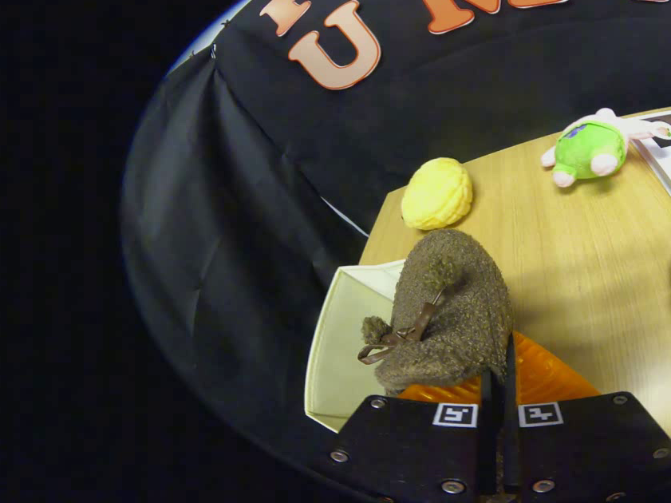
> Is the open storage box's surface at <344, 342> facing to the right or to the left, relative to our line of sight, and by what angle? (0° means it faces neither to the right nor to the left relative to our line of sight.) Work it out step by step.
Normal (right, down, forward): (0.47, -0.20, -0.86)
Result: 29 degrees right
